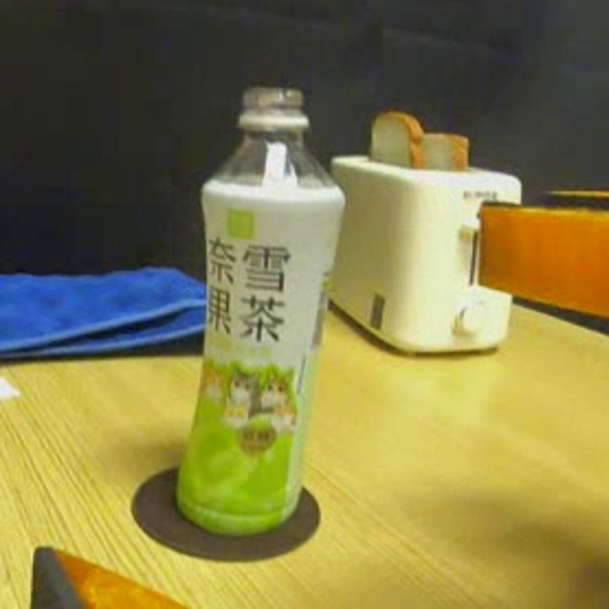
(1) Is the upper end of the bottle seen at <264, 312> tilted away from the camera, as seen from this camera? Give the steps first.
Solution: Ends: upper <269, 88>; lower <226, 534>
Axis, lower to upper (right, down, forward): [0.09, -0.96, -0.28]
Result: No
